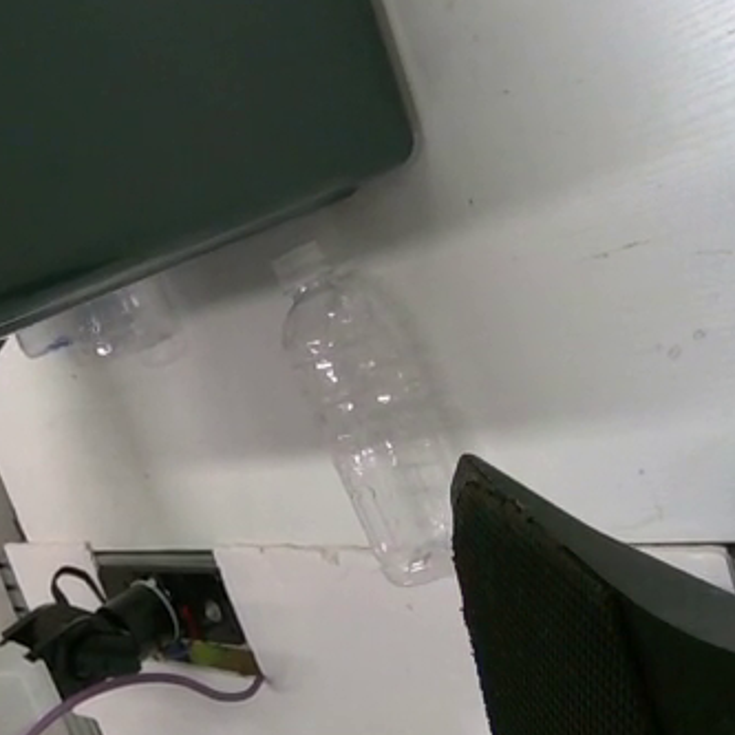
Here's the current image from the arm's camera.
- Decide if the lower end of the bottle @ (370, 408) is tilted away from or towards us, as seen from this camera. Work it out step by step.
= Ends: lower (436, 578); upper (307, 245)
Axis, upper to lower (right, down, forward): (0.36, 0.93, 0.10)
Result: away
